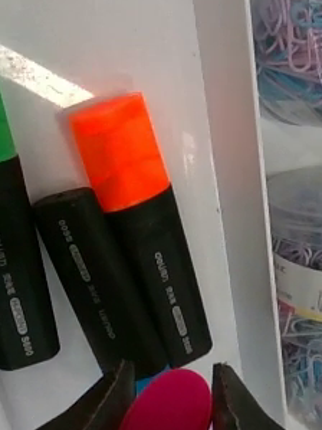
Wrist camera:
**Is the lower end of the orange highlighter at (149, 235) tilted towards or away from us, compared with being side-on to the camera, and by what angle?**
Away from us by 17°

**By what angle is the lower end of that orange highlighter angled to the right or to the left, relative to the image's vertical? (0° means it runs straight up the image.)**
To the right by 21°

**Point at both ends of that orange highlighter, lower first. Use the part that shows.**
(196, 360) and (99, 102)

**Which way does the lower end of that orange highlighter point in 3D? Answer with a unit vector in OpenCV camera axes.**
(0.33, 0.91, 0.24)

